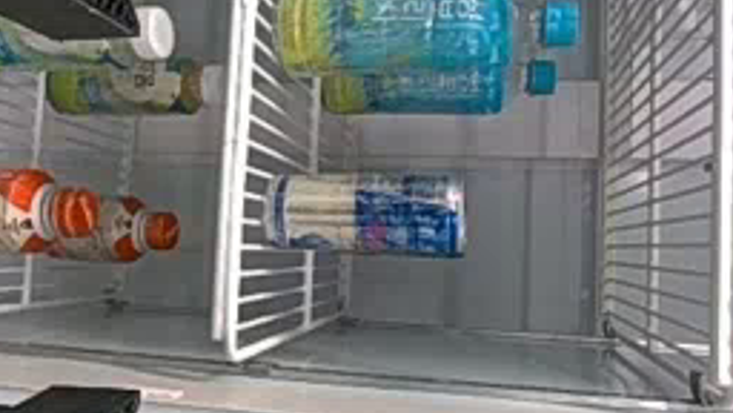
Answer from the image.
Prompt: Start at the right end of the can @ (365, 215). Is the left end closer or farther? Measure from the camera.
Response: Farther

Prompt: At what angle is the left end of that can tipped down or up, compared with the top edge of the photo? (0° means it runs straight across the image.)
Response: 1° up

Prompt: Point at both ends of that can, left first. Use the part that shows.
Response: (264, 214) and (465, 216)

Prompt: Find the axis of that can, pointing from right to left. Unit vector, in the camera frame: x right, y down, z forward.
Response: (-0.99, -0.01, 0.15)

